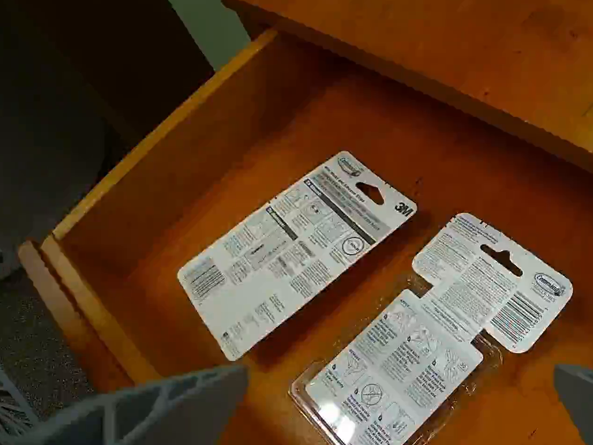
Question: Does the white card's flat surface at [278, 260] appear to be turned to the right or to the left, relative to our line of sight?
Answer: to the left

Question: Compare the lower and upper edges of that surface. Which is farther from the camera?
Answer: the upper edge

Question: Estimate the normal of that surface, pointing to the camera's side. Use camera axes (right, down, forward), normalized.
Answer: x=-0.34, y=-0.58, z=-0.74

